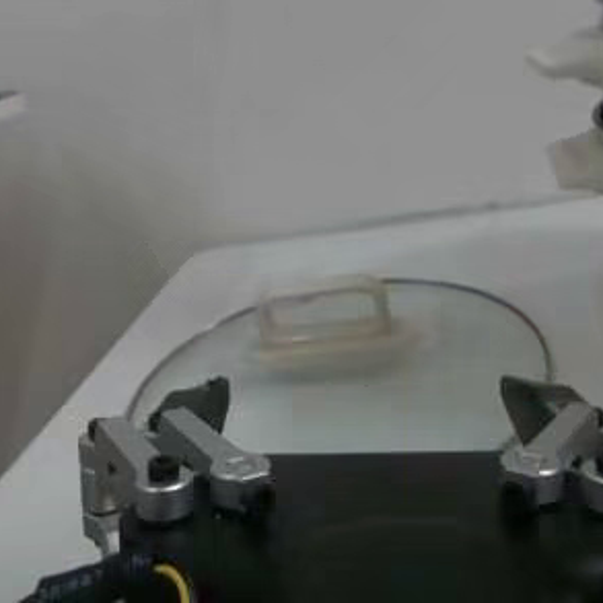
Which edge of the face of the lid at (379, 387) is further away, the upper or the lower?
The upper edge
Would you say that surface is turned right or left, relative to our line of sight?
Left
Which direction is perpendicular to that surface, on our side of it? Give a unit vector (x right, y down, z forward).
[-0.19, -0.89, -0.41]
